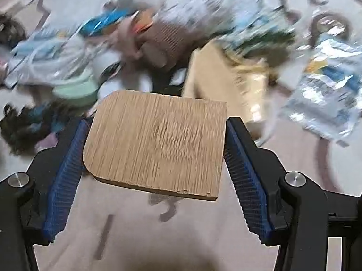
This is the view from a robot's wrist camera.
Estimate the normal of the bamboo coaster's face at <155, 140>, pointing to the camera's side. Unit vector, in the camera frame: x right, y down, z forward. (-0.02, -0.45, -0.89)
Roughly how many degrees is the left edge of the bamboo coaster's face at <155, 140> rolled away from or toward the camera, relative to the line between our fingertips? away by 5°
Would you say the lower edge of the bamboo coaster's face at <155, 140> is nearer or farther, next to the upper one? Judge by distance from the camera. nearer
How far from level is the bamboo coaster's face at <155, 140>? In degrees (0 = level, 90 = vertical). 11°
